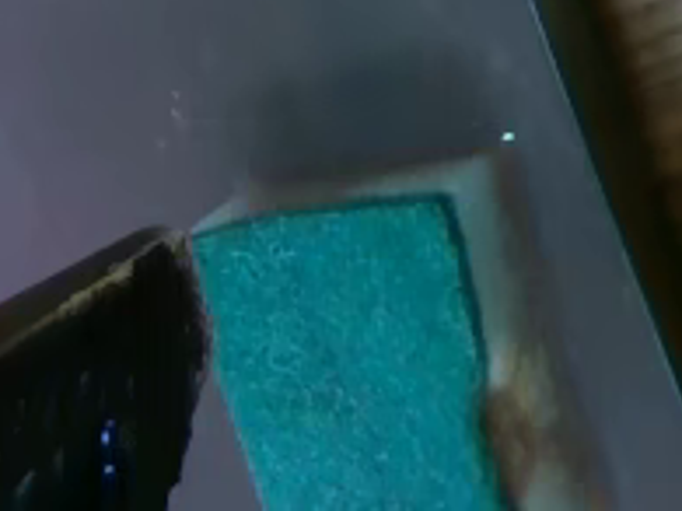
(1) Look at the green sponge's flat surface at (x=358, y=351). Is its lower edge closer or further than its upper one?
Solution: further
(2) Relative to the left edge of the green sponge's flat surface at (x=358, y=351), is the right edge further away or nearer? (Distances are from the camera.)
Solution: nearer
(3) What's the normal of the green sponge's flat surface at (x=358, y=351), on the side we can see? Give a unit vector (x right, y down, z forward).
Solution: x=-0.43, y=0.46, z=-0.78
